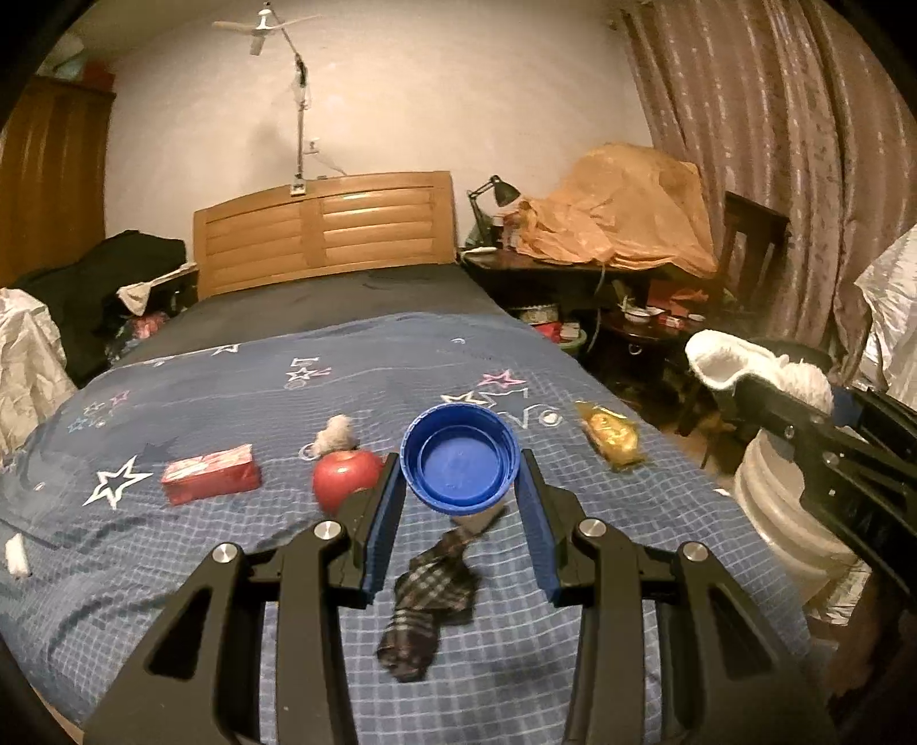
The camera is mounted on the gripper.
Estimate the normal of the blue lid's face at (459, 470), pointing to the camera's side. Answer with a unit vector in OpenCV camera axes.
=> [0.03, -0.61, -0.79]
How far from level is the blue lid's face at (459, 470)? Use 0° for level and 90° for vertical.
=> 28 degrees
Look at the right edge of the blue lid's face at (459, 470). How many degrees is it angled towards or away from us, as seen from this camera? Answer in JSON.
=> {"direction": "away", "degrees": 2}
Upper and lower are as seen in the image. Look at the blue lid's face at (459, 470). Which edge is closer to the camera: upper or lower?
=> The lower edge
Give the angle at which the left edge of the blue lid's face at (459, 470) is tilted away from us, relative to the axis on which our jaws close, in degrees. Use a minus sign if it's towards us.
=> -2
